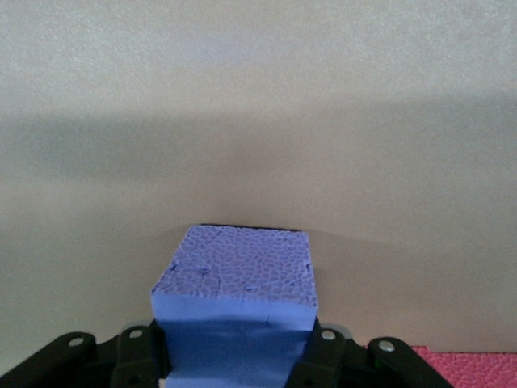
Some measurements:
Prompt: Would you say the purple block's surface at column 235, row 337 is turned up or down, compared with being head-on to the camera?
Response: Down

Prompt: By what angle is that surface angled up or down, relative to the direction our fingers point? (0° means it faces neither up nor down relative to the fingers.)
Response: Down by 14 degrees

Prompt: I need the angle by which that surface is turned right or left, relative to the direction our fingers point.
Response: Left by 3 degrees

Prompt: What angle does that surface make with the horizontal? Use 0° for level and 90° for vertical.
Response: 1 degree

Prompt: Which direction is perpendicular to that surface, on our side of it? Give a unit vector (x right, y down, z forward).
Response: (-0.05, 0.32, -0.95)

